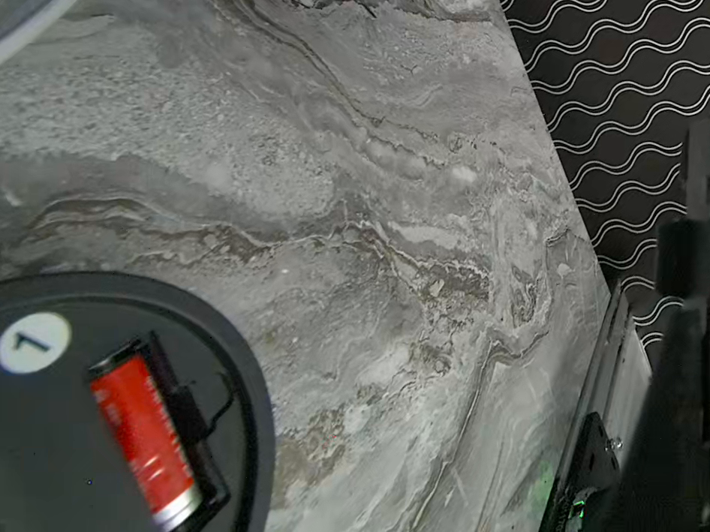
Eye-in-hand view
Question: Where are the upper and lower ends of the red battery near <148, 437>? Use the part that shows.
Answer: <113, 354> and <184, 521>

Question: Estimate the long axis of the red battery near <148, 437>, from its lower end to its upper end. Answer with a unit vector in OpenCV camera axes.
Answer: x=-0.41, y=-0.90, z=-0.14

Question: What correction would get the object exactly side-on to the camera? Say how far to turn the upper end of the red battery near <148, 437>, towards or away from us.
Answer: turn it 12° away from us

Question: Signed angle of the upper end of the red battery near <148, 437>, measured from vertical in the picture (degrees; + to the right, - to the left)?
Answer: -23

